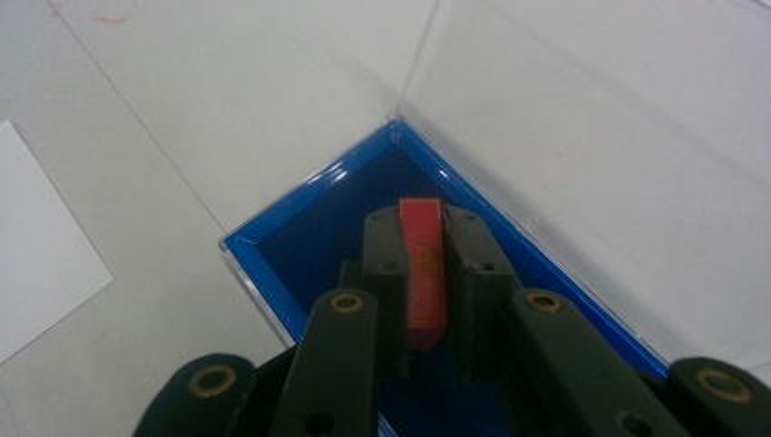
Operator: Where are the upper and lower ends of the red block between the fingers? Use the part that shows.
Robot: (421, 198) and (430, 350)
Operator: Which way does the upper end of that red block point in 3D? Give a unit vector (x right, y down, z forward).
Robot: [0.00, -0.86, 0.51]
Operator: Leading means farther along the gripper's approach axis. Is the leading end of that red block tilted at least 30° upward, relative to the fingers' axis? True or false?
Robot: True
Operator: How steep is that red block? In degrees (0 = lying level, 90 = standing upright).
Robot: 7°
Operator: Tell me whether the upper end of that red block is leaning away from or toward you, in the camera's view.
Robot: Away
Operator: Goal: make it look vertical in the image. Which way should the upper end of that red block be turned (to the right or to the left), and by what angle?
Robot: Turn it right by 3°
